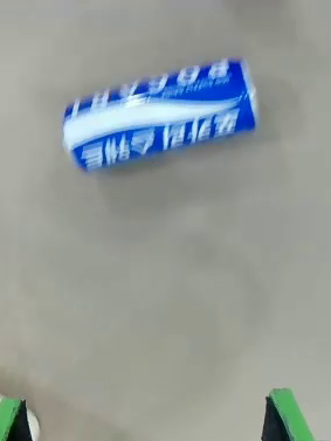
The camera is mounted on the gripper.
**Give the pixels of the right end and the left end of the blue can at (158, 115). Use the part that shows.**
(255, 91) and (64, 143)

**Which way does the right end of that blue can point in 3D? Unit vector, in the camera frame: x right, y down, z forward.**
(0.96, -0.22, -0.20)

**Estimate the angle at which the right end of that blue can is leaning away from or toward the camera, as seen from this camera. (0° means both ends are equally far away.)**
9° toward.

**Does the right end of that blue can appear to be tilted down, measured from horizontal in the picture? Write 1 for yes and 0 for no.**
0

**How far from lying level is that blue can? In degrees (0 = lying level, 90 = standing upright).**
0°.

